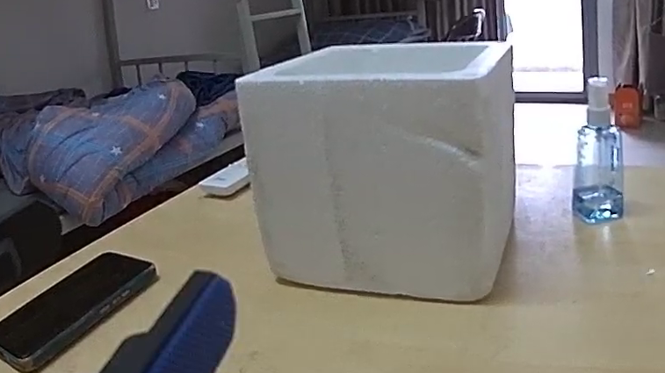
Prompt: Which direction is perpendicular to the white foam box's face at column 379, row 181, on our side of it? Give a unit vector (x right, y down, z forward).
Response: x=-0.40, y=0.38, z=-0.83

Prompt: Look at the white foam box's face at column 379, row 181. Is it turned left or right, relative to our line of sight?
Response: left

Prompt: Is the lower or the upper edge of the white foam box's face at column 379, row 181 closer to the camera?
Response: upper

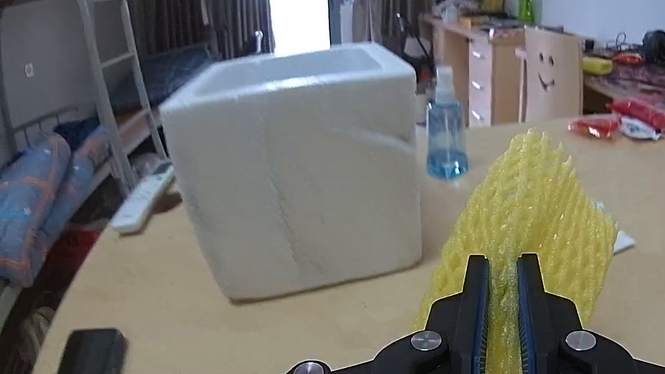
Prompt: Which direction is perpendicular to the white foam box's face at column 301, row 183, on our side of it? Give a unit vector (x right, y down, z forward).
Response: x=0.10, y=0.46, z=-0.88

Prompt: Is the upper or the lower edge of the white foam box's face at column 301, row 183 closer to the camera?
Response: upper

